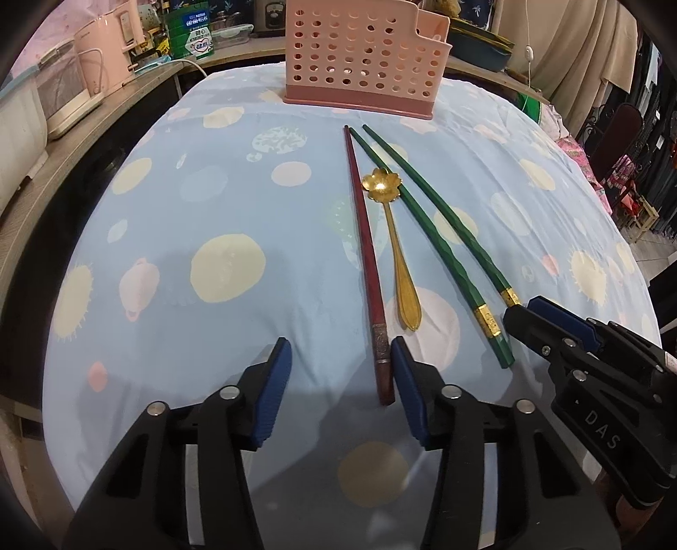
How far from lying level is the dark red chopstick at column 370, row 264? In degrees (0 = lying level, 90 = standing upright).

1 deg.

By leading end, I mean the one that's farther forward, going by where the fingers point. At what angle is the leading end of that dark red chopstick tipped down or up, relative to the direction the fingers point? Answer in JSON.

{"direction": "up", "degrees": 44}

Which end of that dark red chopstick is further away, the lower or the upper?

Upper.

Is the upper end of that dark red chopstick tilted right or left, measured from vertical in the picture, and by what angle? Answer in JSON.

{"direction": "left", "degrees": 8}

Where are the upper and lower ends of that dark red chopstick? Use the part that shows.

column 346, row 125 and column 387, row 405

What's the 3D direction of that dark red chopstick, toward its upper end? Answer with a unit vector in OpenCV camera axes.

(-0.06, -0.86, 0.50)

